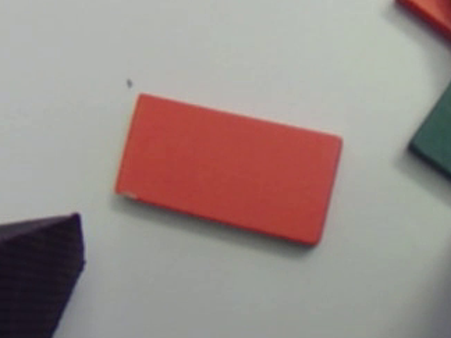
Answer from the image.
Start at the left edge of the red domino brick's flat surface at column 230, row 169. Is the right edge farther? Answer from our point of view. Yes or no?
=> no
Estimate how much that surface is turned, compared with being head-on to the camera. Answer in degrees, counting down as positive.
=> -5
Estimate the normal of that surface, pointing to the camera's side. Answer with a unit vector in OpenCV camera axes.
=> [-0.22, -0.09, -0.97]
